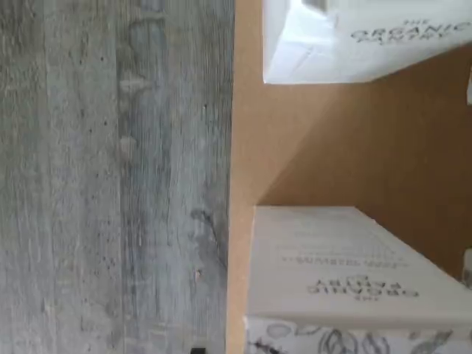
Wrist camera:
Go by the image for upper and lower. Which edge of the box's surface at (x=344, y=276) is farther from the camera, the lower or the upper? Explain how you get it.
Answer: Normal (right, down, forward): (0.00, -1.00, -0.08)
Result: Upper
